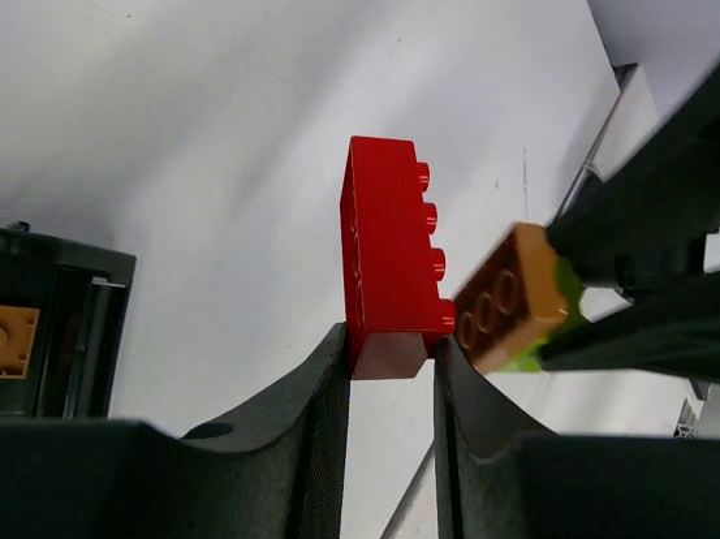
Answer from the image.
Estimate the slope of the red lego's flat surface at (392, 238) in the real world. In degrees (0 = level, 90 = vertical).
38°
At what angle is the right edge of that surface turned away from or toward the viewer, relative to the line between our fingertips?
Away by 21°
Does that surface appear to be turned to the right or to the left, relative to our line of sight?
Right
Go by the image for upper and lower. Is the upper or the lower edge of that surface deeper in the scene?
Upper
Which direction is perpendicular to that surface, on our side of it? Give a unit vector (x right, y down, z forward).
[0.27, -0.51, -0.82]
